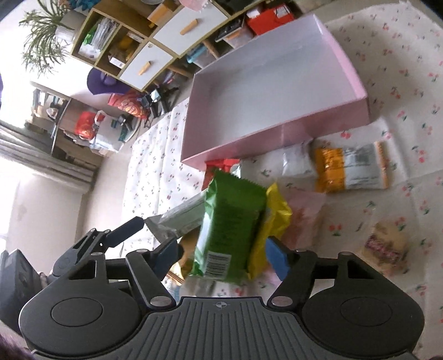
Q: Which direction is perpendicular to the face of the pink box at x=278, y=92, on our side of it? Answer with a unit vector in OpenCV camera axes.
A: (-0.64, -0.29, -0.72)
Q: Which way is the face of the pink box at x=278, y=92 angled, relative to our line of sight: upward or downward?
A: Up.
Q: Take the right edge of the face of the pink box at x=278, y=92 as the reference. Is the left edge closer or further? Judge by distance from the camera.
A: Further.
